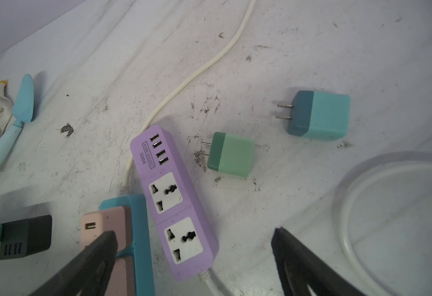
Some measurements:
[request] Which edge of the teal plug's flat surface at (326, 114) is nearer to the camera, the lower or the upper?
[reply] Lower.
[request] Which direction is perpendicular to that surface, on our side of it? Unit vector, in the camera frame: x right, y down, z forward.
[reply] x=-0.10, y=-0.15, z=-0.98
